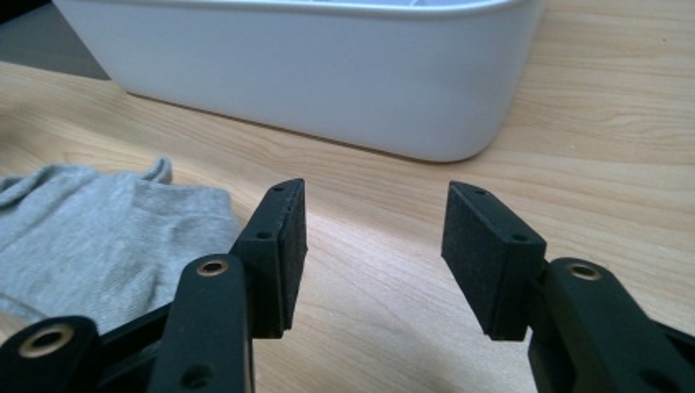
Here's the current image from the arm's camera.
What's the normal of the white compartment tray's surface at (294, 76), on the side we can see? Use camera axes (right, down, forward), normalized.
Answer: [-0.45, 0.75, -0.48]
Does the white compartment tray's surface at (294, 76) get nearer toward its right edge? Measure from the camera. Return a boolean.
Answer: true
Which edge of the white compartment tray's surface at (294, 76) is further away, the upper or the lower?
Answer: lower
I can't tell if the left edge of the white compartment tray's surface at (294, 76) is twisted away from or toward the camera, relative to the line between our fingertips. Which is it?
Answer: away
